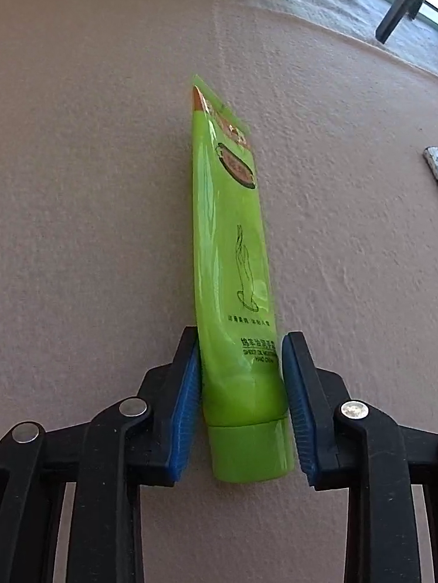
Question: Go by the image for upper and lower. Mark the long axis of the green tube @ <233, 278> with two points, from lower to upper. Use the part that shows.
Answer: <254, 481> and <214, 74>

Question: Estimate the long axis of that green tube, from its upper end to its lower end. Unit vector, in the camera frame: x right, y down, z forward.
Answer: [0.08, 0.96, -0.25]

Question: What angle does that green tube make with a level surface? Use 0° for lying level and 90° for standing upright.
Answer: 1 degree.

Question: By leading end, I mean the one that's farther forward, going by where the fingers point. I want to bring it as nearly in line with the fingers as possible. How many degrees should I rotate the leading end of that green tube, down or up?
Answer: Turn it down by 53 degrees.

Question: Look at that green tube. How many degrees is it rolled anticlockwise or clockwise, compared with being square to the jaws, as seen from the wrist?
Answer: Anticlockwise by 7 degrees.

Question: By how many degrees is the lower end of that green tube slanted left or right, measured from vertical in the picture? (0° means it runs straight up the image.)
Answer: Right by 6 degrees.

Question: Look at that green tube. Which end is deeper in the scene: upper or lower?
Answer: Upper.

